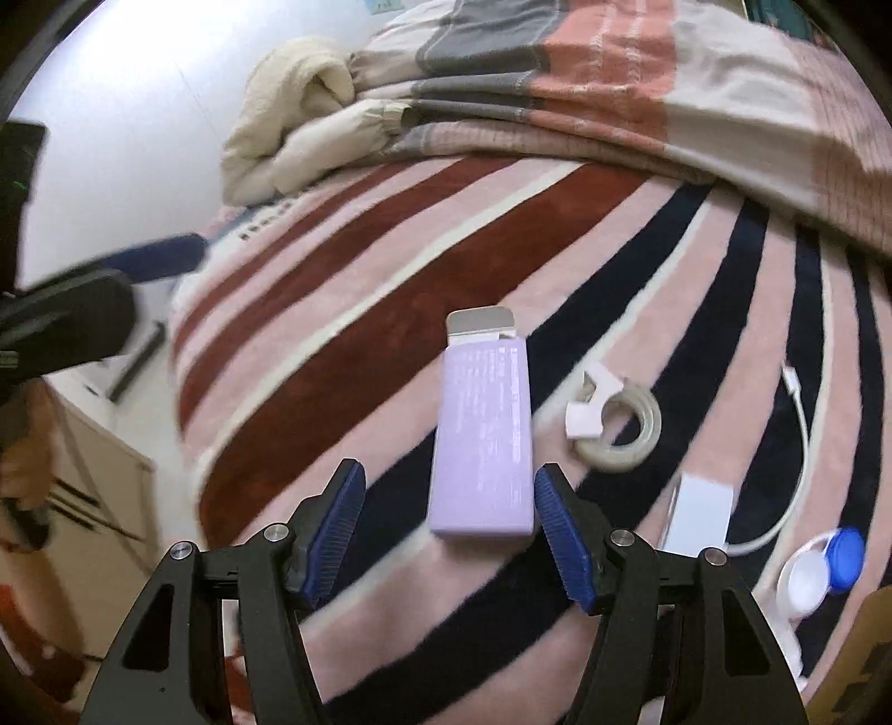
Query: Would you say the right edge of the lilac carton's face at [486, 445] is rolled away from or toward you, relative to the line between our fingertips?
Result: toward
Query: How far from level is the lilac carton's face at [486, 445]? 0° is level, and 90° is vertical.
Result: 1 degree
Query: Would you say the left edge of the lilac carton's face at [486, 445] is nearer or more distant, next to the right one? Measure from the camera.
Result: more distant
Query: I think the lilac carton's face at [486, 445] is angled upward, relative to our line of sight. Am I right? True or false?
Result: true
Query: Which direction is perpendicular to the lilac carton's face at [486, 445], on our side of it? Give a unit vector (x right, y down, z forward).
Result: [-0.25, -0.61, -0.76]
